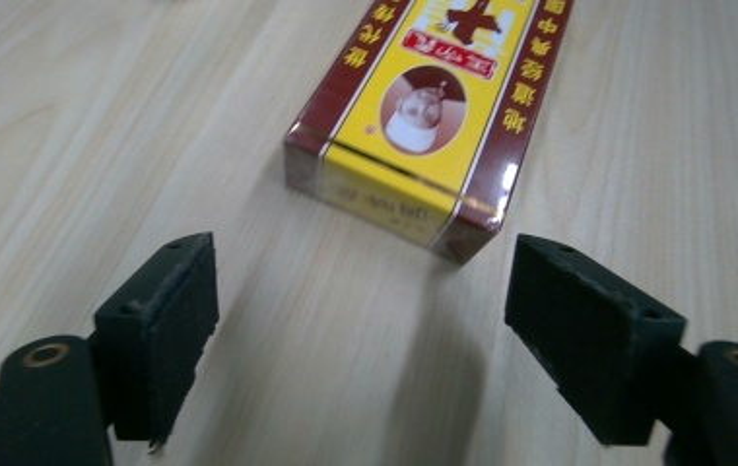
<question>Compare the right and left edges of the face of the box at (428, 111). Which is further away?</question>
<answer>The right edge</answer>
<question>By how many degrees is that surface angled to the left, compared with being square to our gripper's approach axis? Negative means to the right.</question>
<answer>-4</answer>
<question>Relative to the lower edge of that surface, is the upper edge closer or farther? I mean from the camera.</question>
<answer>Farther</answer>
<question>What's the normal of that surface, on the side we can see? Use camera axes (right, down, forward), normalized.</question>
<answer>x=0.14, y=-0.37, z=-0.92</answer>
